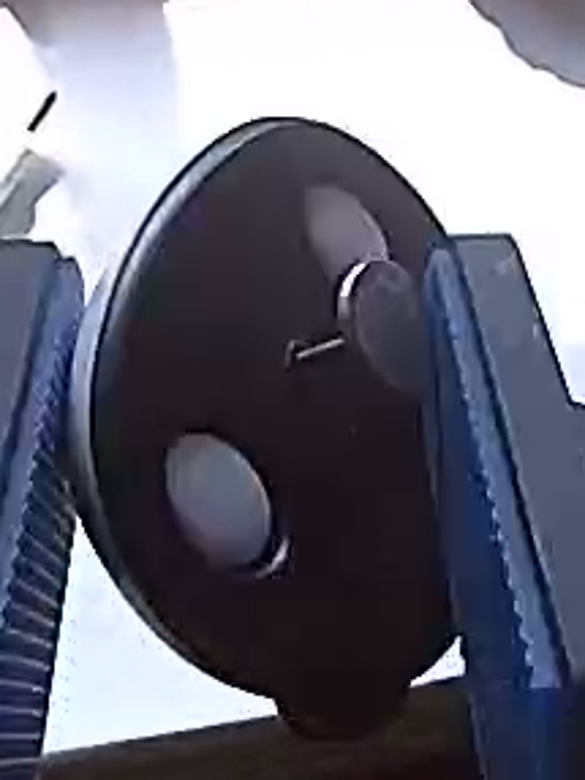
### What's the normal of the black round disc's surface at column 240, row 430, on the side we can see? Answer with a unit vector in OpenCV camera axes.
x=0.51, y=-0.13, z=-0.85

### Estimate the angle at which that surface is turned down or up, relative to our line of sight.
7° up.

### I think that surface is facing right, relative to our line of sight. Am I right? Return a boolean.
True

